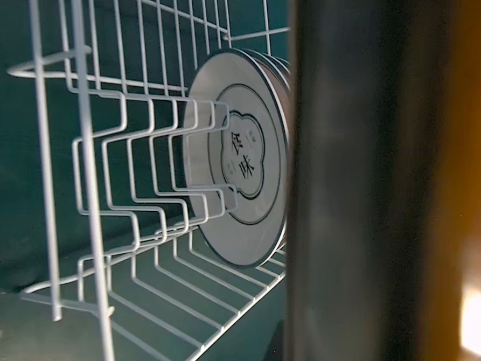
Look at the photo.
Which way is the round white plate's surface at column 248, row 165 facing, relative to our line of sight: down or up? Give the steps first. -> Normal (right, down, forward): (-0.84, 0.11, -0.53)
Result: down
